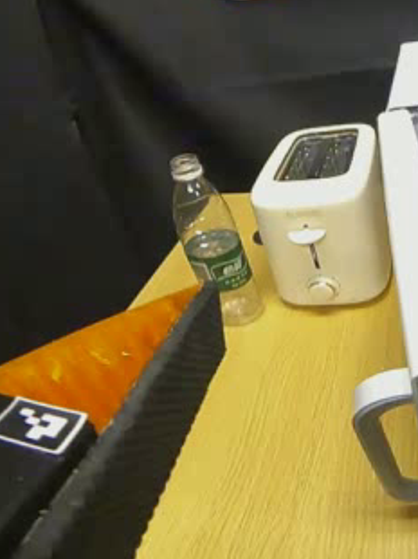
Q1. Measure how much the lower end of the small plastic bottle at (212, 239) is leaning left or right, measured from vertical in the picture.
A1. right by 24°

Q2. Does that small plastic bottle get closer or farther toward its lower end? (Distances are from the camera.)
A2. farther

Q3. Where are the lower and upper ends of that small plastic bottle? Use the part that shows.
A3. (251, 321) and (177, 156)

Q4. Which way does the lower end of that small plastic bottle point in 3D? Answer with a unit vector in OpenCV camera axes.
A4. x=0.33, y=0.82, z=0.46

